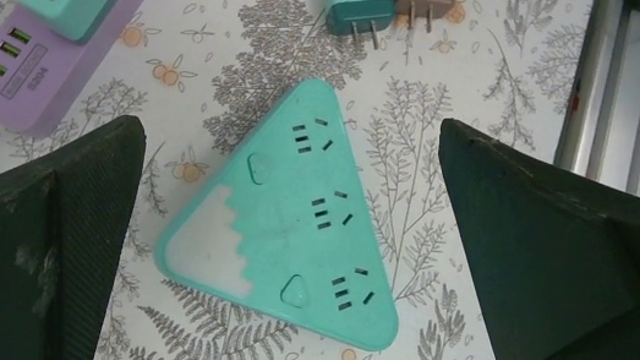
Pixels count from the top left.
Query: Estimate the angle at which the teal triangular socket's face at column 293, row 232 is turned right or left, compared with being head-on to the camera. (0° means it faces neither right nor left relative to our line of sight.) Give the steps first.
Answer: Normal (right, down, forward): [0.37, -0.08, -0.93]
Result: right by 19°
